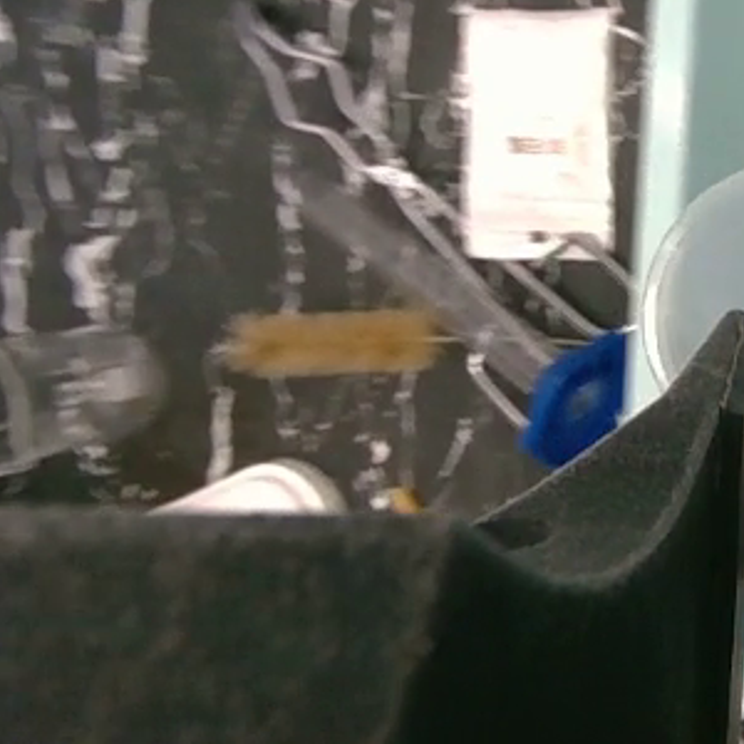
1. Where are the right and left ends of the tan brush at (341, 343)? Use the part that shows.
(447, 338) and (226, 349)
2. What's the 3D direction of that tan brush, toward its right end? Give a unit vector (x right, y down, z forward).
(0.81, -0.01, -0.58)
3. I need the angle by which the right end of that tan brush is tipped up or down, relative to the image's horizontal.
up by 3°
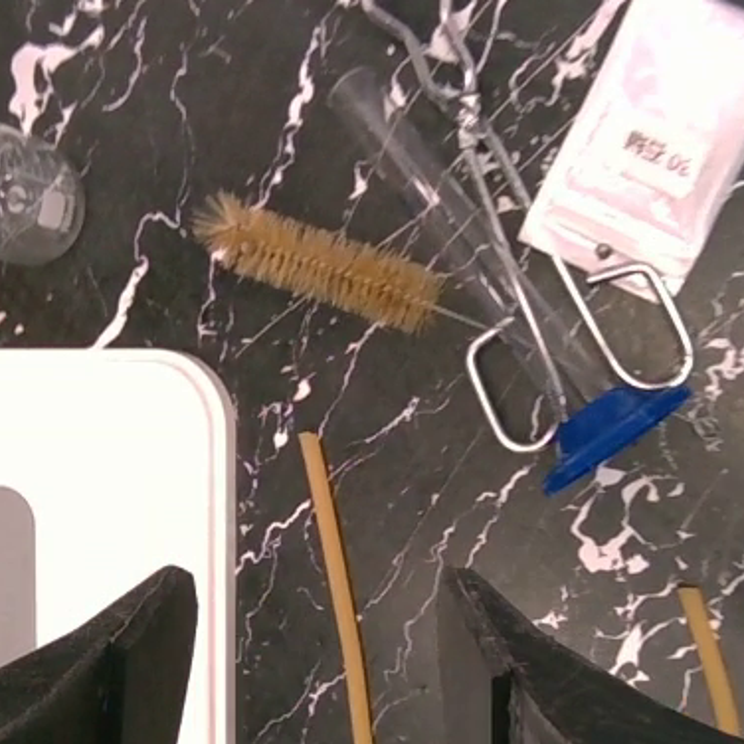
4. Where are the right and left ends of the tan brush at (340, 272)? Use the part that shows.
(483, 321) and (192, 223)
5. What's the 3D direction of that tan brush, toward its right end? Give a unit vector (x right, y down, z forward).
(0.93, 0.33, -0.16)
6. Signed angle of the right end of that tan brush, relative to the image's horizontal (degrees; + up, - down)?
-19
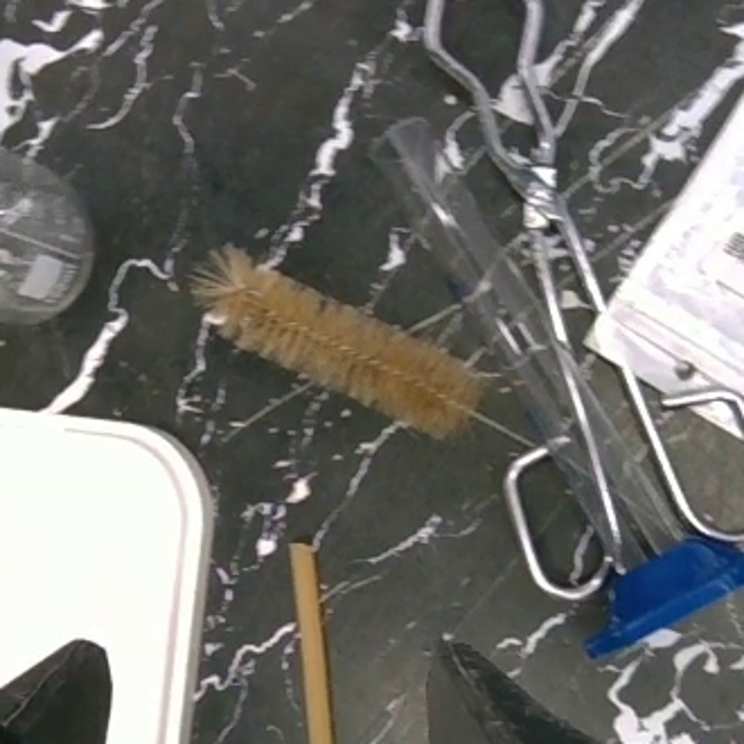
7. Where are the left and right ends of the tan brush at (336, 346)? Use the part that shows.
(193, 279) and (475, 413)
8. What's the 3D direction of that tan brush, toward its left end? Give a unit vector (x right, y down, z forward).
(-0.89, -0.42, 0.14)
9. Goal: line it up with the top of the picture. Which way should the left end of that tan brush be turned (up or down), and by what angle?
turn it down by 25°
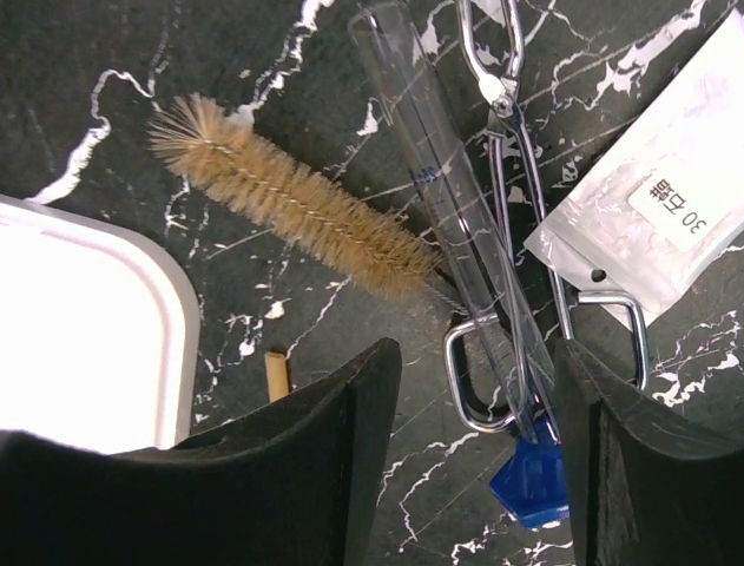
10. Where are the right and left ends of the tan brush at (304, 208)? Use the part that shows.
(426, 285) and (156, 114)
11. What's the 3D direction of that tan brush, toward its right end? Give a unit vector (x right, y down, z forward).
(0.84, 0.53, 0.03)
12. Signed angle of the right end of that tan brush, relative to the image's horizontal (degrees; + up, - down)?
-32
